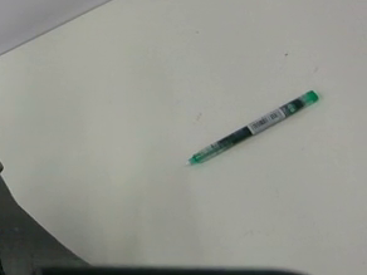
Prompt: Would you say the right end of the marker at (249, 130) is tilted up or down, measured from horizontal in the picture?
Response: up

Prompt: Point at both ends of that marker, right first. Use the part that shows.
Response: (317, 94) and (188, 163)

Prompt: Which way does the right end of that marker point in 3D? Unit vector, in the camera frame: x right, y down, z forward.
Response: [0.85, -0.52, 0.02]

